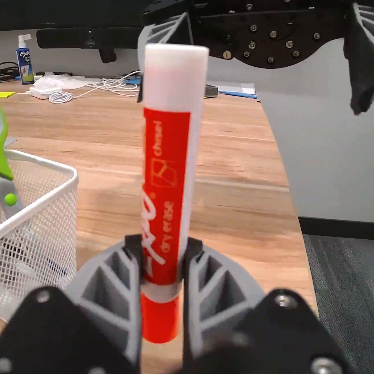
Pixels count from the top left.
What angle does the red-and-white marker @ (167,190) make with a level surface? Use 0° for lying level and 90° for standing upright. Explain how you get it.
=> Ends: upper (177,44); lower (156,343)
Axis, lower to upper (right, down, forward): (0.09, -0.90, -0.43)
Up: (0.06, -0.85, -0.52)
Result: 84°
